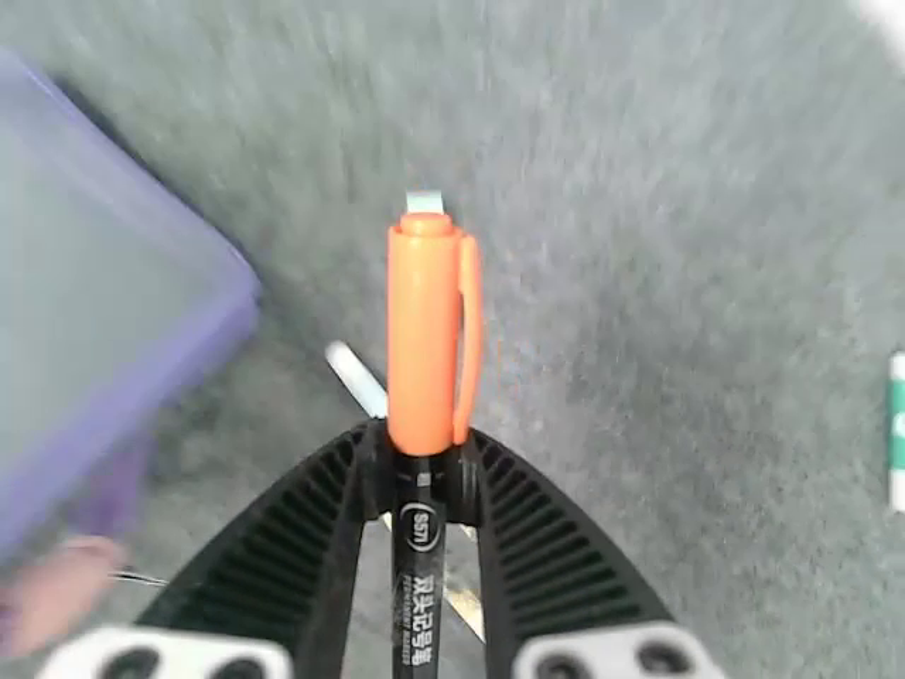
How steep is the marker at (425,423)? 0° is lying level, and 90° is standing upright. 20 deg
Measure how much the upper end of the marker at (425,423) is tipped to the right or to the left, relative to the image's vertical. 3 deg right
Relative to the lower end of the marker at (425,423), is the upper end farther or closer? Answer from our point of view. closer
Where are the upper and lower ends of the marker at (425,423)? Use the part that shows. (438,194) and (409,678)
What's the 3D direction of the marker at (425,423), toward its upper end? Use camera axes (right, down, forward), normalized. [0.07, -0.95, -0.32]
